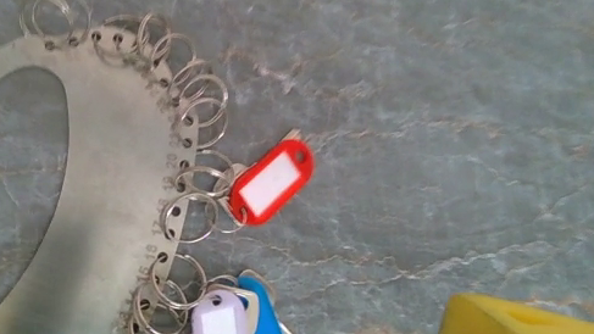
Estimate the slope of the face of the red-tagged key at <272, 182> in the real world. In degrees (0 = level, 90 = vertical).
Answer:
4 deg
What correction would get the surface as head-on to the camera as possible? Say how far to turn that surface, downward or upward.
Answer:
turn it down by 8 deg
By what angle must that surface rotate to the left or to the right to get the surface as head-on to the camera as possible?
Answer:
turn it left by 30 deg
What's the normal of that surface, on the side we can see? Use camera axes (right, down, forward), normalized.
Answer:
[0.54, -0.16, -0.83]
